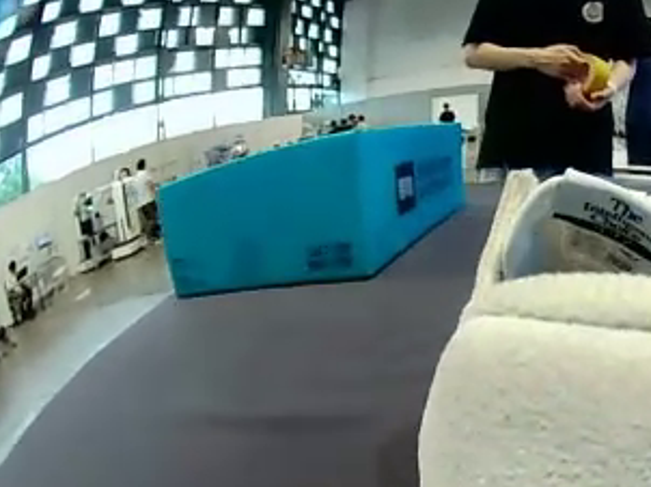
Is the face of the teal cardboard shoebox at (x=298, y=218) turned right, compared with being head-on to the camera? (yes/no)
no

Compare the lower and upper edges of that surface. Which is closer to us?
upper

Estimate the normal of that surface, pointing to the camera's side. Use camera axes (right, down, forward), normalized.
(-0.48, 0.29, -0.83)

